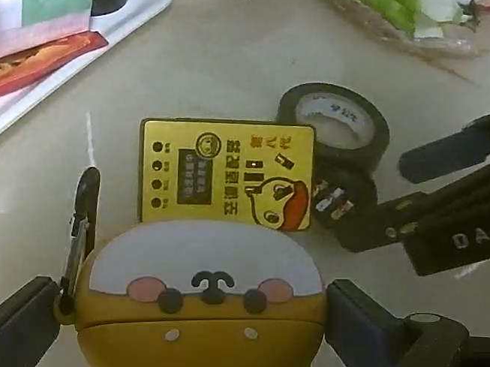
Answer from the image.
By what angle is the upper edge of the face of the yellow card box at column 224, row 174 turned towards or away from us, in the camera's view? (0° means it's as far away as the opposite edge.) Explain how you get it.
Normal (right, down, forward): [0.24, 0.09, -0.97]
Result: towards by 4 deg

